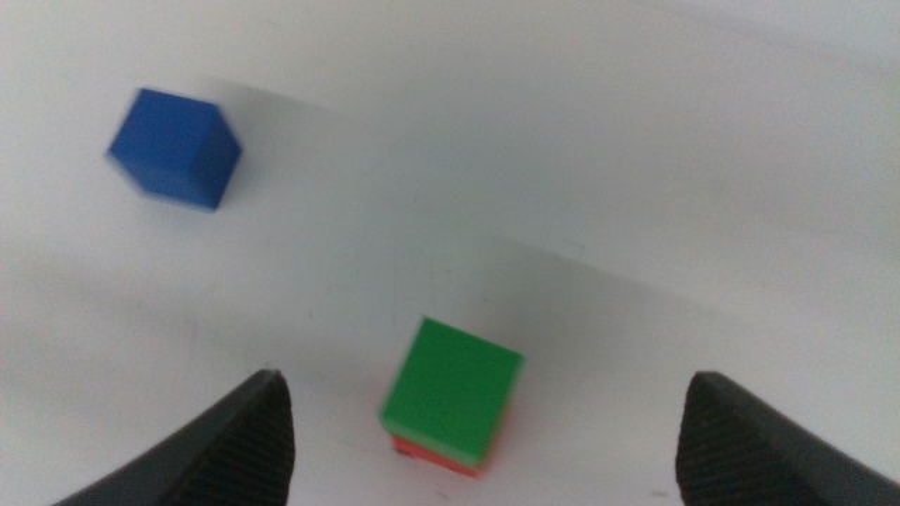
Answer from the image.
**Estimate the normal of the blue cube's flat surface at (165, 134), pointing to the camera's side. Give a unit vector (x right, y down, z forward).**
x=0.15, y=-0.25, z=-0.96

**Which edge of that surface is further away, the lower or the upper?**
upper

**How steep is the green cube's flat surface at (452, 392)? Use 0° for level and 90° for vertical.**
3°

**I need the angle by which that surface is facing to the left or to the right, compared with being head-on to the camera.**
2° right

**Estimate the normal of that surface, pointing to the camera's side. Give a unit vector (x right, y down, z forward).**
x=0.04, y=-0.33, z=-0.94

